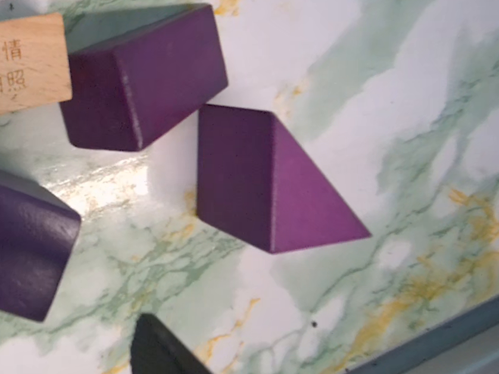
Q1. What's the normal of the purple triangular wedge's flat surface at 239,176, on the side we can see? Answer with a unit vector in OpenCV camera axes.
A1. [-0.60, 0.15, -0.79]

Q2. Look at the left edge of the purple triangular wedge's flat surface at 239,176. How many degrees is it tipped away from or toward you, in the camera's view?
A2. 38° away

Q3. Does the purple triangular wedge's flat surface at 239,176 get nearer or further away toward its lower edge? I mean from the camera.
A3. further away

